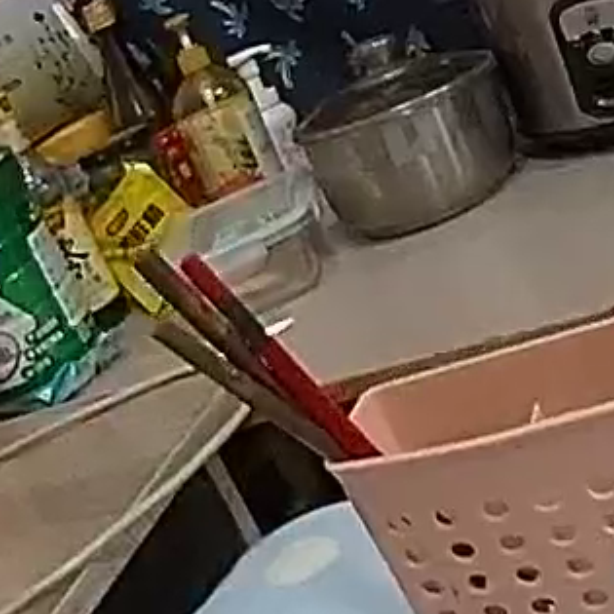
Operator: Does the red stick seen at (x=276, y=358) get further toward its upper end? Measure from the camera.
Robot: No.
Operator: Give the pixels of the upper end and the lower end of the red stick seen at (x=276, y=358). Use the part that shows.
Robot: (x=184, y=256) and (x=370, y=460)
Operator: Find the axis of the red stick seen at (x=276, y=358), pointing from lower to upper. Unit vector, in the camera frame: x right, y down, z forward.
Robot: x=-0.66, y=-0.73, z=-0.18
